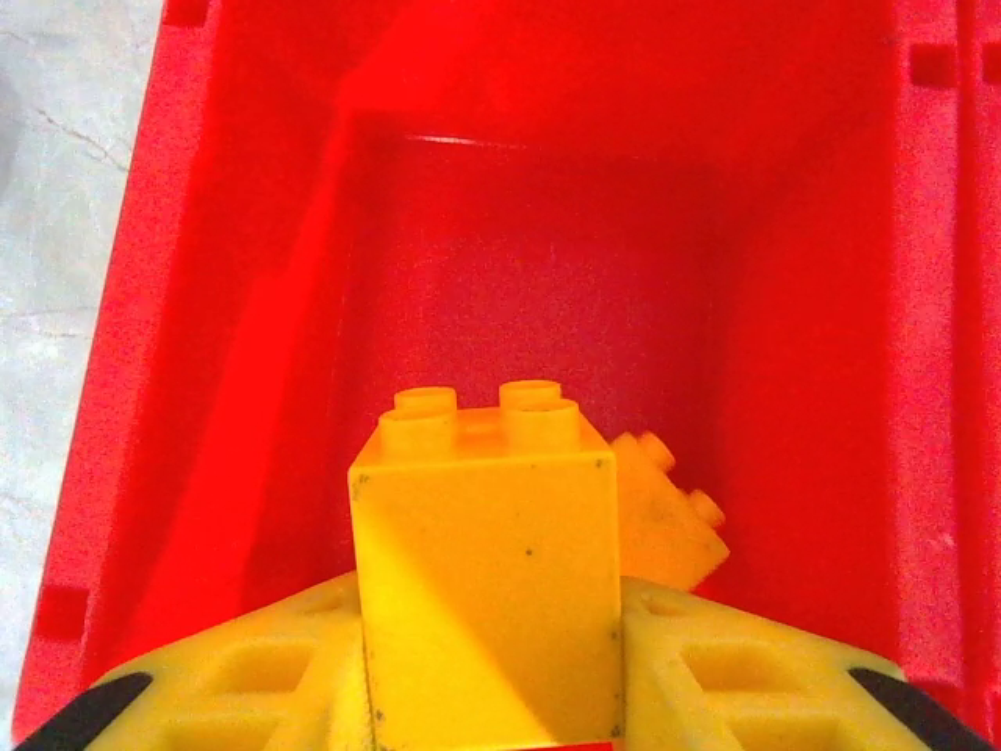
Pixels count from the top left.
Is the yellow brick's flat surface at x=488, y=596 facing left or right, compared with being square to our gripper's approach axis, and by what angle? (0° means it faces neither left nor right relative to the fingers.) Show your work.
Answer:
Normal (right, down, forward): (0.06, 0.10, -0.99)
Fingers: (-0.02, -0.44, 0.90)
Result: right by 3°
